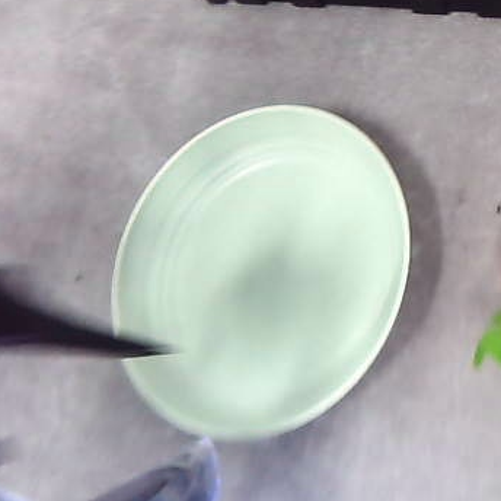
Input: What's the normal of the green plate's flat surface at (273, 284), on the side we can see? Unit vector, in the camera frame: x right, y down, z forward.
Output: x=-0.56, y=-0.30, z=-0.78
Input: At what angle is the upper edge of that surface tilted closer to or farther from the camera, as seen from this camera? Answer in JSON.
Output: {"direction": "farther", "degrees": 18}
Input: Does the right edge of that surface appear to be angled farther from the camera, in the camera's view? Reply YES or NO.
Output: NO
